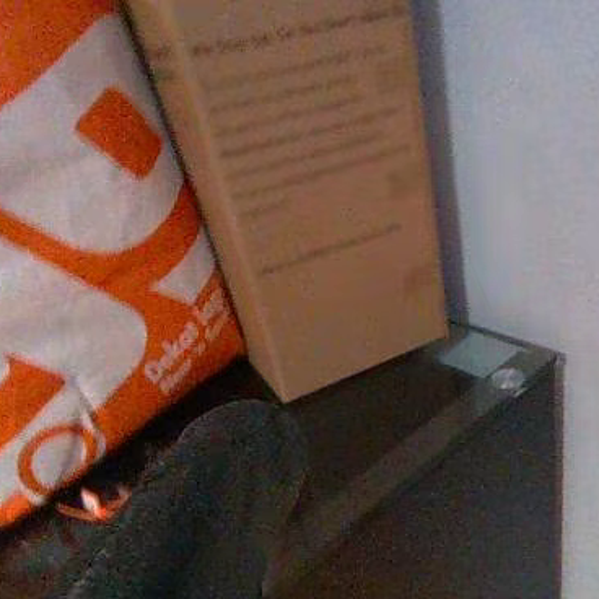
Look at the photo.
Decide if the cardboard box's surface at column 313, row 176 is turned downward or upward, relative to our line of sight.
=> Downward
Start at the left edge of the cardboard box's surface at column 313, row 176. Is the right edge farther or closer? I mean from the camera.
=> Farther
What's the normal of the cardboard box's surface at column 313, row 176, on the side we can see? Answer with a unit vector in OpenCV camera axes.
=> (0.38, 0.33, -0.87)
